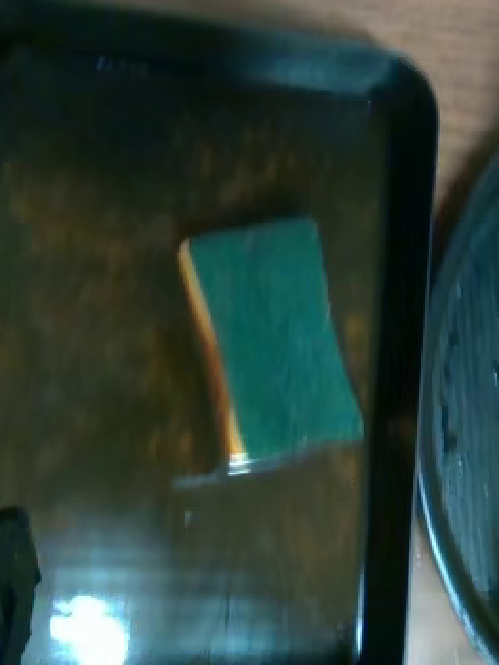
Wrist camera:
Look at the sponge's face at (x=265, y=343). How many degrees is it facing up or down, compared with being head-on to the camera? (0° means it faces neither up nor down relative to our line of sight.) up by 2°
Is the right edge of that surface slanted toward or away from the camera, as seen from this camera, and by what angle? away by 10°
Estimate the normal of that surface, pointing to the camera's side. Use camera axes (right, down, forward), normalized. (0.14, -0.05, -0.99)
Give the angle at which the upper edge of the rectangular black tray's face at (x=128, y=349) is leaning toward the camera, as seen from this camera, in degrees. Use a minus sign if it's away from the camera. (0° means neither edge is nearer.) 0
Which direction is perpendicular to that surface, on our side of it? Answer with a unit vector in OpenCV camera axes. (0.14, -0.02, -0.99)
